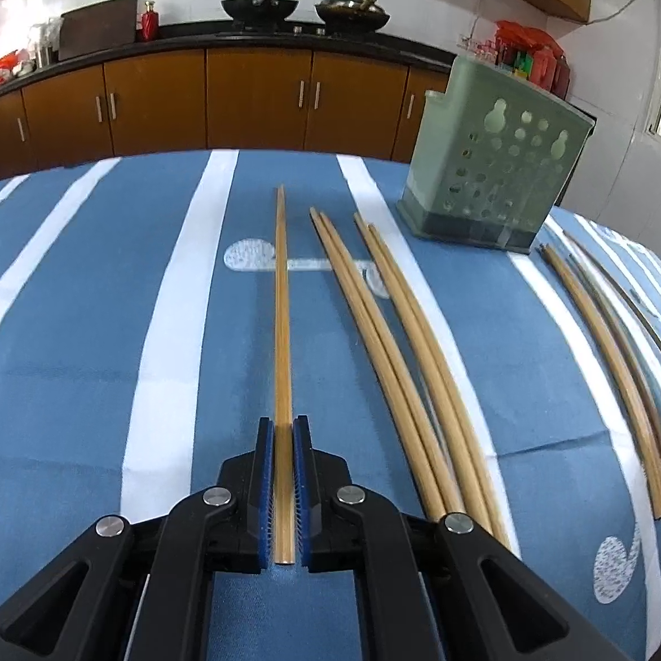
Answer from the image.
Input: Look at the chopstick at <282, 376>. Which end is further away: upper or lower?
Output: Upper.
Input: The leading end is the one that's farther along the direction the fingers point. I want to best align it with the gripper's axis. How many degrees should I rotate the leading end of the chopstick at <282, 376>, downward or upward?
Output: Turn it down by 33°.
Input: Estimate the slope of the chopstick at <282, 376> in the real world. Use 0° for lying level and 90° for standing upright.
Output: 1°.
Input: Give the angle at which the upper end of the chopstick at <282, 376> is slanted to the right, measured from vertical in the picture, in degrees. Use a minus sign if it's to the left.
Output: -1
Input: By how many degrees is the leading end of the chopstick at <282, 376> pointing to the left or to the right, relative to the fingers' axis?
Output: 0°.
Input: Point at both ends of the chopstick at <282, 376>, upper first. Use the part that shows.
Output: <280, 186> and <284, 563>
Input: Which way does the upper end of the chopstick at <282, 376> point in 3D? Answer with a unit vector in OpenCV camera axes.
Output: (-0.10, -0.73, 0.68)
